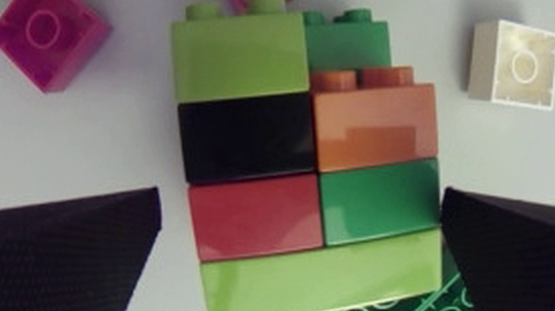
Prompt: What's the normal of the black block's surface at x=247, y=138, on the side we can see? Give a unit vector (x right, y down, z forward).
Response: (0.11, 0.13, -0.99)

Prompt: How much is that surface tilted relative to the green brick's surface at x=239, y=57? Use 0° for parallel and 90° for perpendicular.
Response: 1 degree

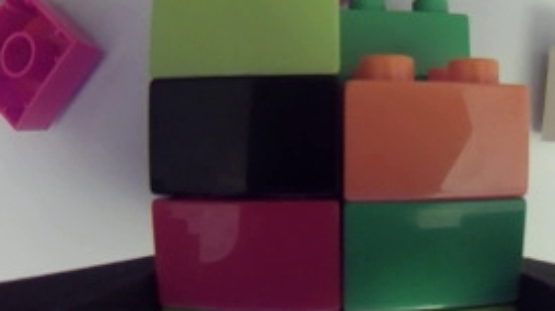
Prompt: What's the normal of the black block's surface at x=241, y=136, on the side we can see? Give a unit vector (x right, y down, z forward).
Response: (-0.09, 0.05, -0.99)

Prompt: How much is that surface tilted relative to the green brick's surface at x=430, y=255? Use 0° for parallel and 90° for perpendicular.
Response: 2 degrees

